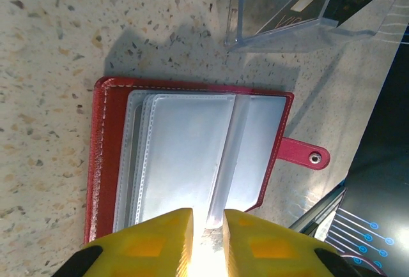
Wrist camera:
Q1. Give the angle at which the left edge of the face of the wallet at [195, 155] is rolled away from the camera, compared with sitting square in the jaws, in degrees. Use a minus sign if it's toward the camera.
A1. -48

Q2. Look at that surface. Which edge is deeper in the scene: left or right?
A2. the right edge

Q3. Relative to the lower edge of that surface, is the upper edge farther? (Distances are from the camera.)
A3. no

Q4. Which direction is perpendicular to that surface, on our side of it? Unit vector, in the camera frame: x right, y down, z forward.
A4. (0.74, 0.33, -0.59)

